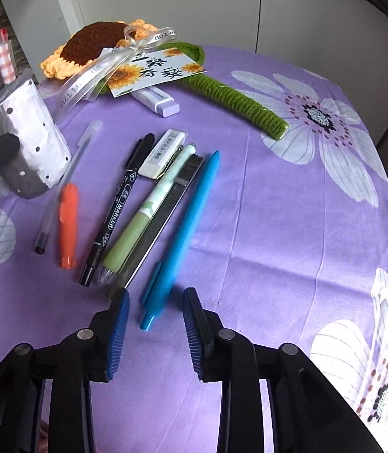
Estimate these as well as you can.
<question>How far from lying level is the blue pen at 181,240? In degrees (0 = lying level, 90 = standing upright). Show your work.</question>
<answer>Ends: lower 140,328; upper 219,151
Axis, upper to lower (right, down, forward): (-0.37, 0.85, -0.38)
Up: (0.05, -0.43, -0.90)
Result: 3°.</answer>
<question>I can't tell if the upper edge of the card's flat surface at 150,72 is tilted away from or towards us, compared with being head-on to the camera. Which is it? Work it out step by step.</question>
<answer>Normal (right, down, forward): (0.04, -0.31, -0.95)
Result: Away.</answer>
